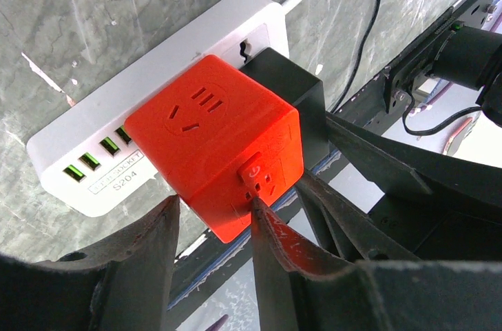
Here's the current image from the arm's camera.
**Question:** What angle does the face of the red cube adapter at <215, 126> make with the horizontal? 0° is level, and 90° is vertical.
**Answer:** 82°

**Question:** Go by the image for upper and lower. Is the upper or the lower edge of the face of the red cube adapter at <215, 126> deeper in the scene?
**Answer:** Upper

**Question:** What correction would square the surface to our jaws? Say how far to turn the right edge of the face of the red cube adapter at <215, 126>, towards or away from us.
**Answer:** Turn it 15° away from us

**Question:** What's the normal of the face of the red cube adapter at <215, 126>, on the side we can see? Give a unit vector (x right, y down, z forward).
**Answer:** [-0.18, -0.48, -0.86]

